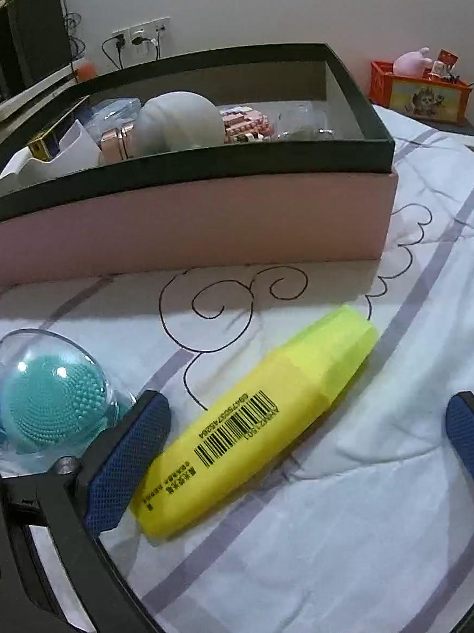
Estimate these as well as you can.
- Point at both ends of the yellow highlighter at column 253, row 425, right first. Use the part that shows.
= column 366, row 319 and column 135, row 522
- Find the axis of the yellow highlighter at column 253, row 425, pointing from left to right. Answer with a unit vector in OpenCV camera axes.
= [0.77, -0.62, 0.17]
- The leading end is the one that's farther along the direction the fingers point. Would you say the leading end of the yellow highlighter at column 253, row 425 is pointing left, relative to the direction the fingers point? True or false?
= False.
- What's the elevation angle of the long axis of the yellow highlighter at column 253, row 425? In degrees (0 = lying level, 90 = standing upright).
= 4 degrees.
